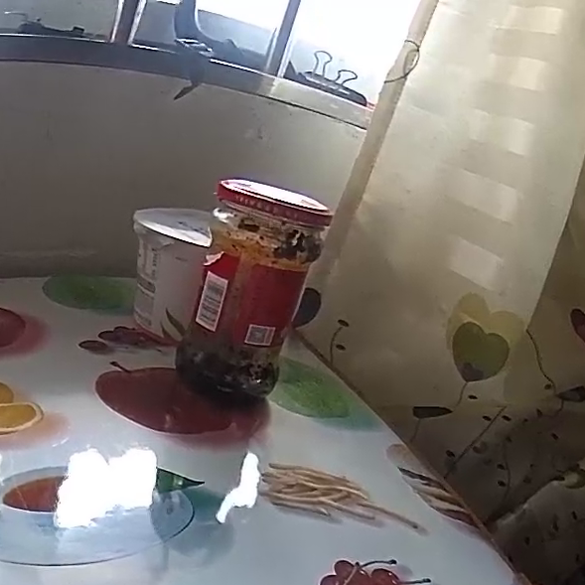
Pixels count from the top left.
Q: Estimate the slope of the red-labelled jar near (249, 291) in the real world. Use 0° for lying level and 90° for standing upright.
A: 88°
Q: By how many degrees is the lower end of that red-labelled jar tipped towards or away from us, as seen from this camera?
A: 16° away
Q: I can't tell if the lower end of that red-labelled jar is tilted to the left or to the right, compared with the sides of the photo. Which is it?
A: left
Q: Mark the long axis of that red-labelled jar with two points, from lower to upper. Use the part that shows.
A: (220, 396) and (278, 187)
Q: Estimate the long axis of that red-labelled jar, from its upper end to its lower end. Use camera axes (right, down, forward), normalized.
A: x=-0.29, y=0.92, z=0.25
